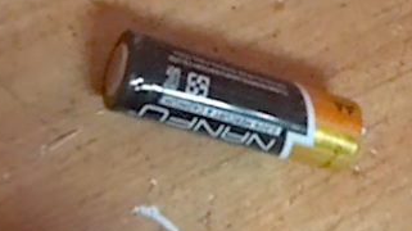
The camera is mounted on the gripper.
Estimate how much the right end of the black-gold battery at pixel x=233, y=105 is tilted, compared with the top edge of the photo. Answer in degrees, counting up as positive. -17
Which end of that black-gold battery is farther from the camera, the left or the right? the right end
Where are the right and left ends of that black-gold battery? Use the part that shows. x=360, y=144 and x=106, y=67
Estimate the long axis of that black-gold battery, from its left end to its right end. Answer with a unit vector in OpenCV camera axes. x=0.90, y=0.25, z=0.35
